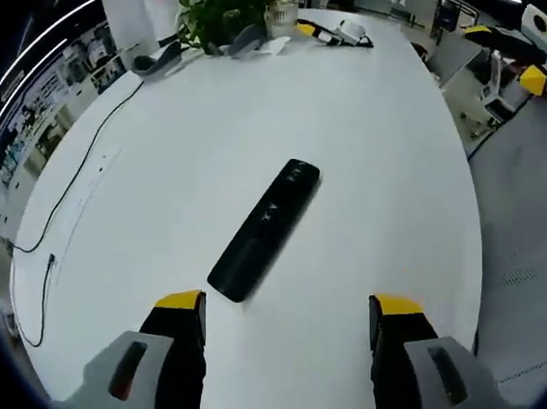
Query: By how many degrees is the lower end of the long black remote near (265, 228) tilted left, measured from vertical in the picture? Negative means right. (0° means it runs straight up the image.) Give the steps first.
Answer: Ends: lower (222, 294); upper (309, 163)
Result: 34
